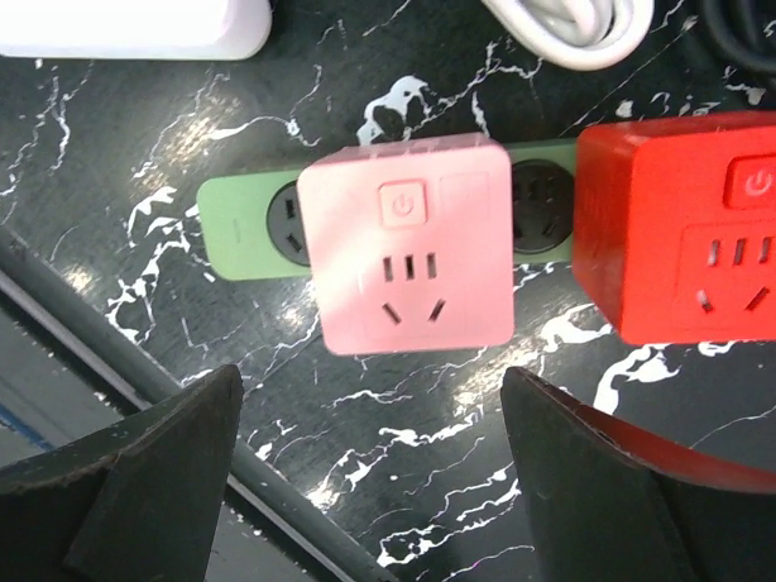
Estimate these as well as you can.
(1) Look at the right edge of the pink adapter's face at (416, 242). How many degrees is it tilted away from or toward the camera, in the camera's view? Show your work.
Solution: Normal (right, down, forward): [-0.09, 0.35, -0.93]
Result: 2 degrees toward the camera
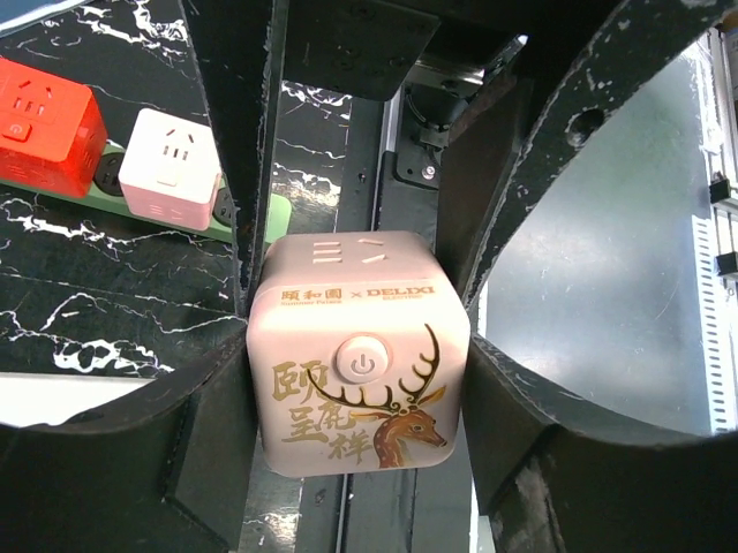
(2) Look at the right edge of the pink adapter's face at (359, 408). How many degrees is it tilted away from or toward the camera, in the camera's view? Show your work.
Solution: Normal (right, down, forward): [0.09, 0.42, -0.90]
Result: 6 degrees away from the camera
